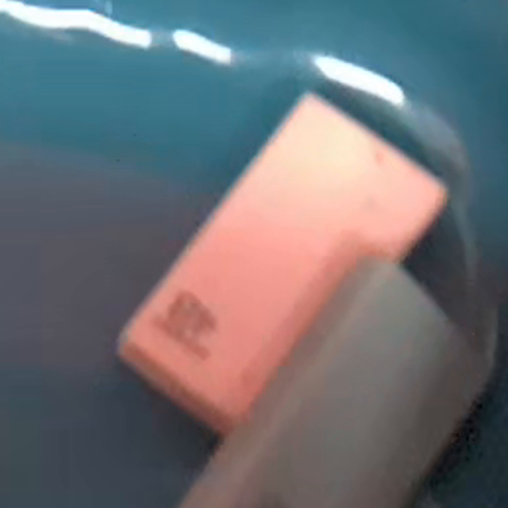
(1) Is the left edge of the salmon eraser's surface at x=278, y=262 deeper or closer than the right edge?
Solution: Closer
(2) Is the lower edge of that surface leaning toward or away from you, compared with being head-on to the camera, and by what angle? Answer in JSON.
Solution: {"direction": "toward", "degrees": 23}
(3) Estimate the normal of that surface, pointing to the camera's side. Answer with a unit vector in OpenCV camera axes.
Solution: [0.13, -0.39, -0.91]
